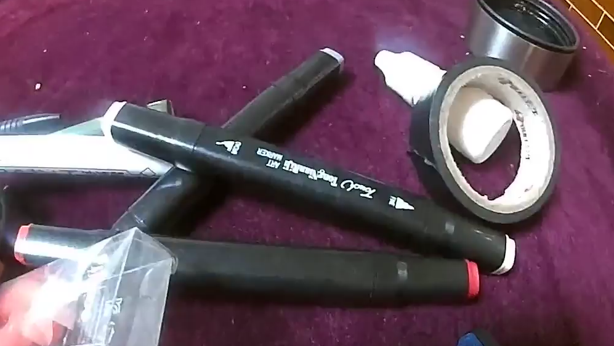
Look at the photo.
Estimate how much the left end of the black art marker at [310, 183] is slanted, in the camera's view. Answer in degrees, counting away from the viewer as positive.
0
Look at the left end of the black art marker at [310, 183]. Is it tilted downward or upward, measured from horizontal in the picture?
Up
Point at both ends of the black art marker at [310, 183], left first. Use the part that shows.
[103, 117] and [514, 259]
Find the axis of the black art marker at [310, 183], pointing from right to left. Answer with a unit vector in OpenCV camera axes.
[-0.95, -0.32, 0.02]
